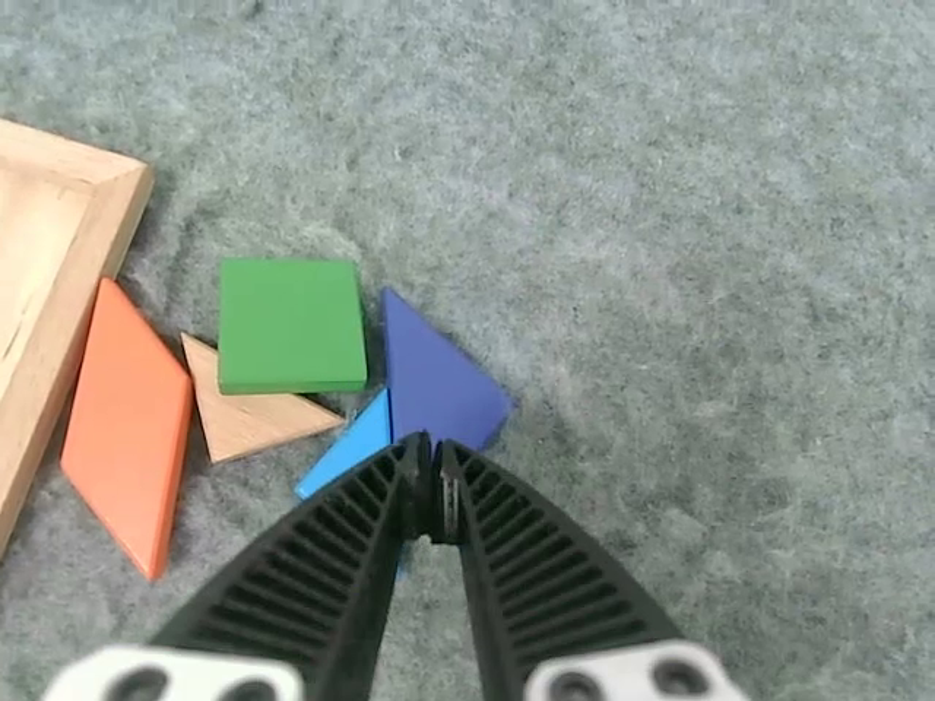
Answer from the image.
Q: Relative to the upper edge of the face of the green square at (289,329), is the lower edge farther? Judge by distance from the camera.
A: no
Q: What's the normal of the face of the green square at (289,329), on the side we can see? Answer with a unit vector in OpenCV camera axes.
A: (0.20, -0.35, -0.91)
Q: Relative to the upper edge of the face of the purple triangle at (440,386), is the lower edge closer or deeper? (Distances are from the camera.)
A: closer
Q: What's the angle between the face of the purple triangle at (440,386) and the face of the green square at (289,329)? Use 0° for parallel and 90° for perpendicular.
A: 6 deg
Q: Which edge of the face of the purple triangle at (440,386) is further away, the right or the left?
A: the right edge
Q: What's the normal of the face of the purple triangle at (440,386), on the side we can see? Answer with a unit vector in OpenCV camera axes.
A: (0.18, -0.26, -0.95)
